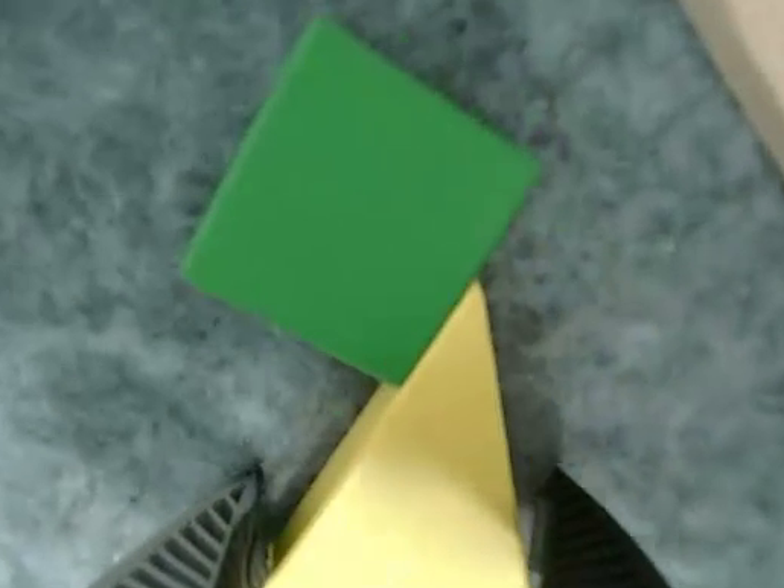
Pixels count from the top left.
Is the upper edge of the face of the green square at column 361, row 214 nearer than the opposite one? Yes
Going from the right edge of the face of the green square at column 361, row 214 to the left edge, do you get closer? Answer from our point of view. Yes
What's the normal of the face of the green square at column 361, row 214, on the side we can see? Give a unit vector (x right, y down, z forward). (0.18, 0.37, -0.91)
